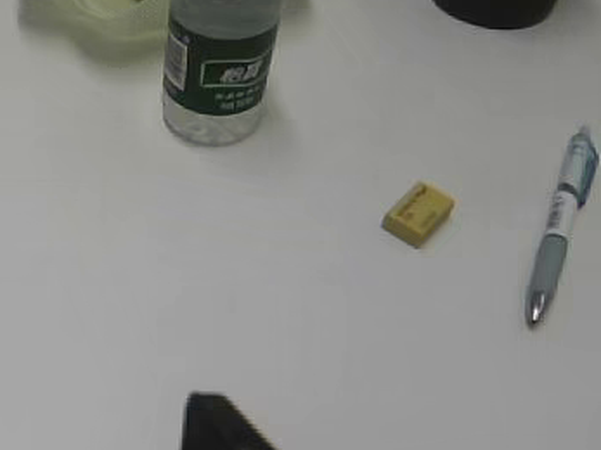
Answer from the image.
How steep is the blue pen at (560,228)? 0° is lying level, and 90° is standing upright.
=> 0°
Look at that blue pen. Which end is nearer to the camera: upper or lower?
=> lower
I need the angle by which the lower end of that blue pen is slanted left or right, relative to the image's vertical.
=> left by 17°
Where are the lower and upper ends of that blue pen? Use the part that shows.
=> (529,326) and (591,128)
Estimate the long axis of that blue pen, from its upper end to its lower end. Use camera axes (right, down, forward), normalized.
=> [-0.35, 0.66, -0.66]
